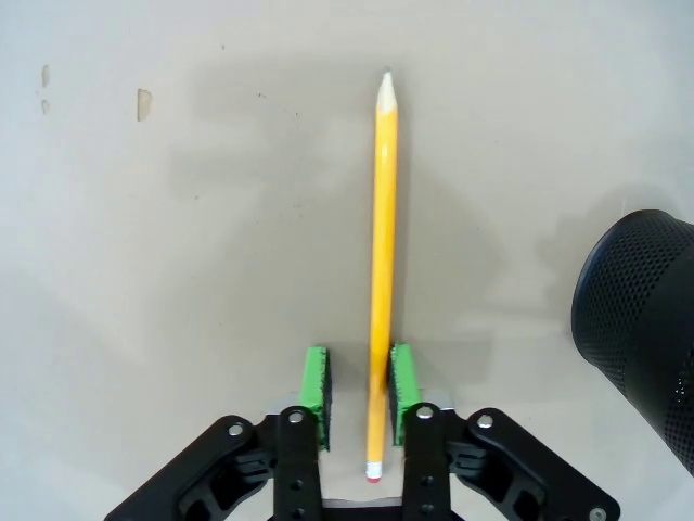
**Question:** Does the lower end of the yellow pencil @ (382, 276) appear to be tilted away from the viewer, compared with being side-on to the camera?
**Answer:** Yes.

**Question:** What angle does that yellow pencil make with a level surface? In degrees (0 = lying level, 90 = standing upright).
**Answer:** 0 deg.

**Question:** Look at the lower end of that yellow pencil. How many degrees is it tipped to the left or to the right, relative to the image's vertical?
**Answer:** 2 deg left.

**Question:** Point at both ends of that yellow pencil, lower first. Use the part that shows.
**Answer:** (372, 482) and (386, 71)

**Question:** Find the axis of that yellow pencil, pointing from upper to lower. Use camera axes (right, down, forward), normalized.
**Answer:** (0.00, 0.96, 0.29)

